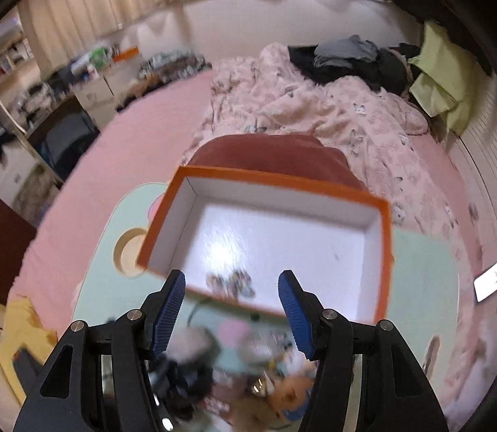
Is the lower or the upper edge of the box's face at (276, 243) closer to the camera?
lower
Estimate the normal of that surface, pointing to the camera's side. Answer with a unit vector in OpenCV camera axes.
[-0.10, -0.45, -0.89]
